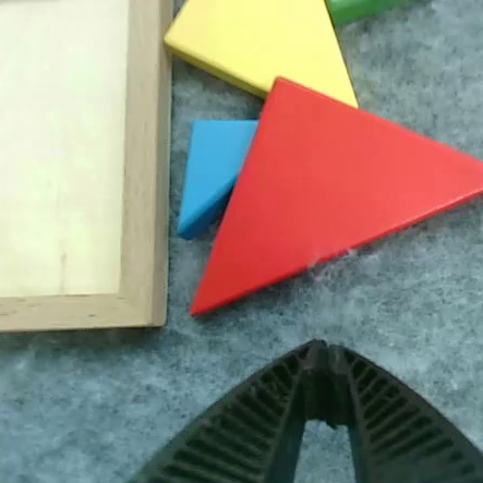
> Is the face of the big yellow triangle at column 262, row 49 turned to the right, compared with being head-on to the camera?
no
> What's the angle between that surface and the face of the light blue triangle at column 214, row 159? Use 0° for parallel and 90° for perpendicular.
4 deg
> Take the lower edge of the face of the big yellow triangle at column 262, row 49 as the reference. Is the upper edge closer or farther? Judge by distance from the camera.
farther
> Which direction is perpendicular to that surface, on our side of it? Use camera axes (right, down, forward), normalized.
x=-0.29, y=-0.19, z=-0.94
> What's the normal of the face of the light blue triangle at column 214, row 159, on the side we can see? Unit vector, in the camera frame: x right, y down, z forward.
x=-0.35, y=-0.21, z=-0.91
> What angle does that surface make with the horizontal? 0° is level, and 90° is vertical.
4 deg
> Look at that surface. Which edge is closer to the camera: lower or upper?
the lower edge
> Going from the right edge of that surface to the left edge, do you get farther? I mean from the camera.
yes
